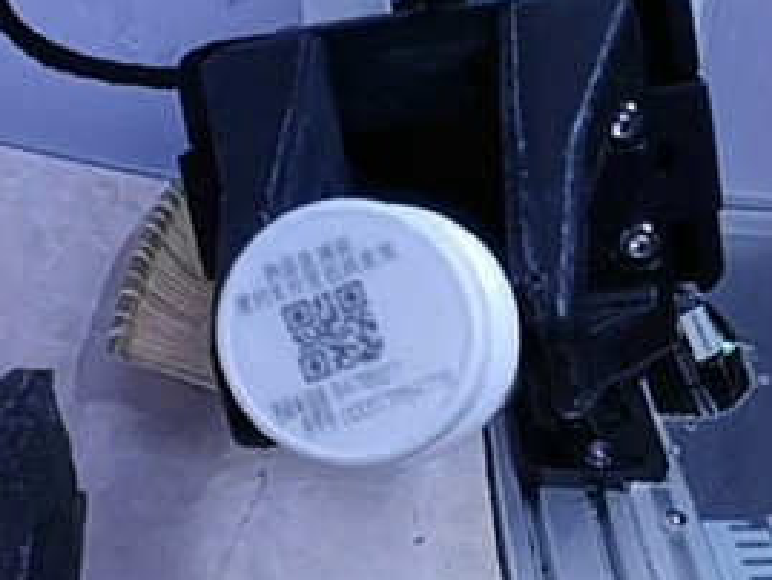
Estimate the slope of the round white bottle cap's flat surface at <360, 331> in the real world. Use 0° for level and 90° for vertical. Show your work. Normal (right, down, forward): [-0.13, 0.00, -0.99]
Up: [0.16, -0.82, -0.55]
Result: 59 degrees
